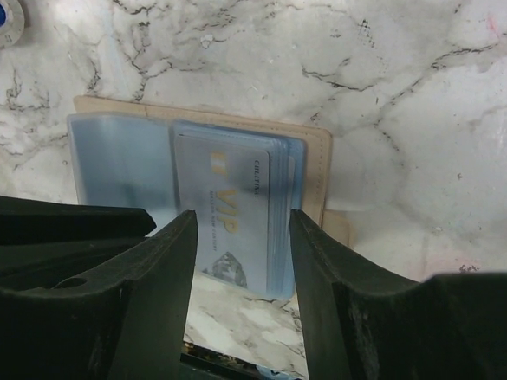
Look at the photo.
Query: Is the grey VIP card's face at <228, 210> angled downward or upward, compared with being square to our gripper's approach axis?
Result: up
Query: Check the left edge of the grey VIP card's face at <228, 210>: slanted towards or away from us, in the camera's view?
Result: away
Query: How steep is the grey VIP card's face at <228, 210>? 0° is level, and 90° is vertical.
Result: 4 degrees
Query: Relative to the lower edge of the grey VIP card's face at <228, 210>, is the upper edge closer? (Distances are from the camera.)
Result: yes
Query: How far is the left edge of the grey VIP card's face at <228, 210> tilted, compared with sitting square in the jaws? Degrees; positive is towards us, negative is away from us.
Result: -25
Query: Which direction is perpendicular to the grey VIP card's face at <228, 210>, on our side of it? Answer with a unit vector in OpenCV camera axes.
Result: x=-0.43, y=0.36, z=-0.83
